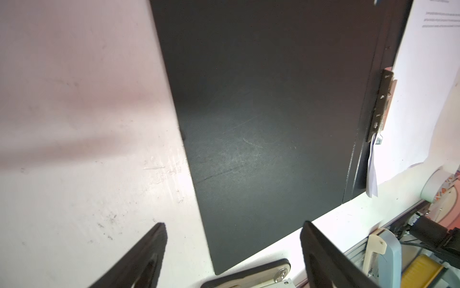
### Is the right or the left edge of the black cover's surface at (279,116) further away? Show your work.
Normal (right, down, forward): [0.39, 0.35, -0.85]
Result: the right edge

